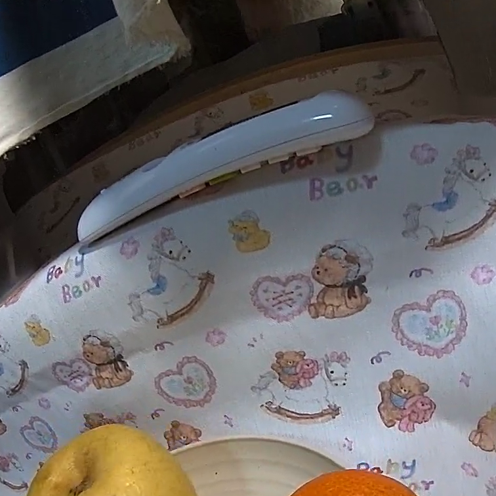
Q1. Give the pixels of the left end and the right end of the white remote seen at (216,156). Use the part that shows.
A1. (73,231) and (372,111)

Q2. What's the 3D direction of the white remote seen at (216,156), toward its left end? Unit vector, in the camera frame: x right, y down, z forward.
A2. x=-0.89, y=0.26, z=0.38

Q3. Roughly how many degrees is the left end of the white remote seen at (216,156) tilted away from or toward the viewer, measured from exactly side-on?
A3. Away from the viewer by 26 degrees

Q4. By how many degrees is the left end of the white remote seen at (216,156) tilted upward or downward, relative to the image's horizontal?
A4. Downward by 22 degrees

